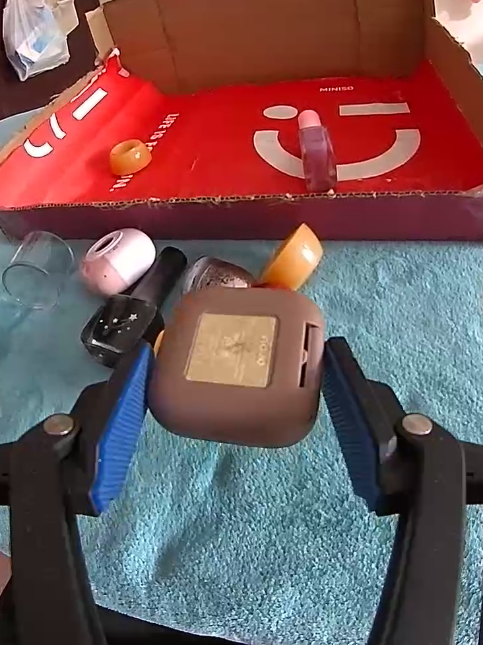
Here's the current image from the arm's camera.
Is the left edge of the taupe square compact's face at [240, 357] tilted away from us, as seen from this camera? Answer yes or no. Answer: yes
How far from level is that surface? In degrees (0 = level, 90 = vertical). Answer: 9°
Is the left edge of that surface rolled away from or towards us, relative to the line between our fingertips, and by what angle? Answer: 8° away
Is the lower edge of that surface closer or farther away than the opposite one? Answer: closer
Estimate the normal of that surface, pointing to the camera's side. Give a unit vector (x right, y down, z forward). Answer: (-0.13, -0.48, -0.87)
